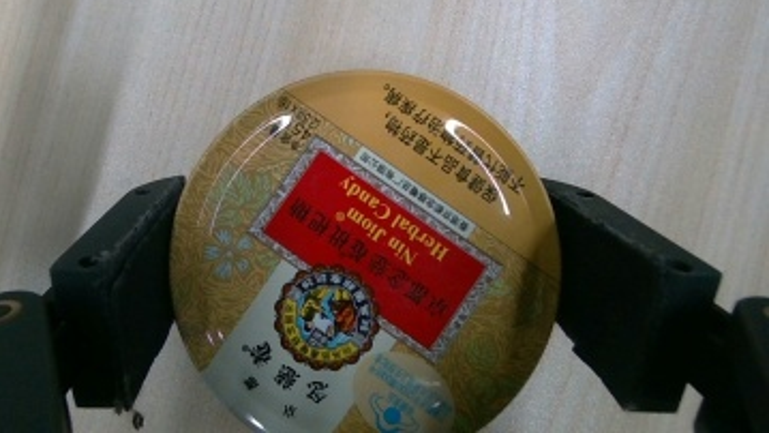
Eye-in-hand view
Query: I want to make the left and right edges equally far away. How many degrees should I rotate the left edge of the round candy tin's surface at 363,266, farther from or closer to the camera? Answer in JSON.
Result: {"turn": "farther", "degrees": 5}
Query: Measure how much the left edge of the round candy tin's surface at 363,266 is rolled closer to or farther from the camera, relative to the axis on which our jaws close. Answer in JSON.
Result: {"direction": "farther", "degrees": 1}
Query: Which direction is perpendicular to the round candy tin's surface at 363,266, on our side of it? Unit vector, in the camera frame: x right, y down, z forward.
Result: x=0.13, y=0.03, z=-0.99
